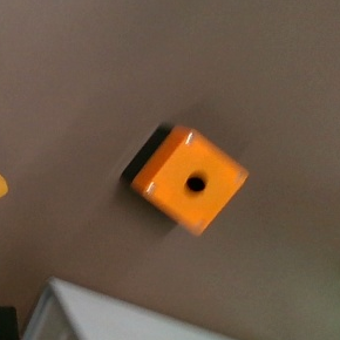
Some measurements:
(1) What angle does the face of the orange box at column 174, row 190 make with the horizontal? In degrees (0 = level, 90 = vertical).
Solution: 2 degrees
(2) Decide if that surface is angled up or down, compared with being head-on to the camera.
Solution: down
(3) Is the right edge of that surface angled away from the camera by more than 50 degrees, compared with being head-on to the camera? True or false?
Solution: false
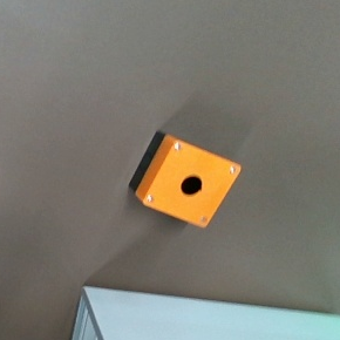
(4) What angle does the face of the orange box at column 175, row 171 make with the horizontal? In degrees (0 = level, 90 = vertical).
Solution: 1 degree
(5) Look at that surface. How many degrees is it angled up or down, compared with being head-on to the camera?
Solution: 15 degrees down
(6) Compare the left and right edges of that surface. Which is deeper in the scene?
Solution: right
